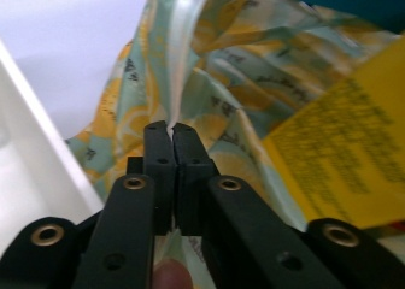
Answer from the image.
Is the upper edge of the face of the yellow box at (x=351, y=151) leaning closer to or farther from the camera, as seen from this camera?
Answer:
Closer
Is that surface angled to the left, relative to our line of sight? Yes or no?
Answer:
Yes
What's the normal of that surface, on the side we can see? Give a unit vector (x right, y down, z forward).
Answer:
x=-0.75, y=0.25, z=-0.61
